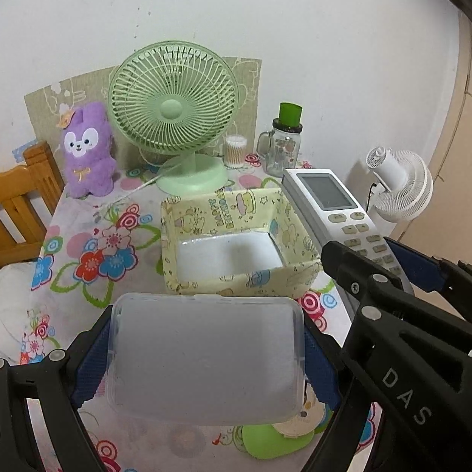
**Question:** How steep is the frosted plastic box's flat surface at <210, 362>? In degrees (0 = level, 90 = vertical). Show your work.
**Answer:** Normal (right, down, forward): [0.09, -0.48, -0.87]
Up: [0.09, -0.68, -0.73]
Result: 14 degrees.

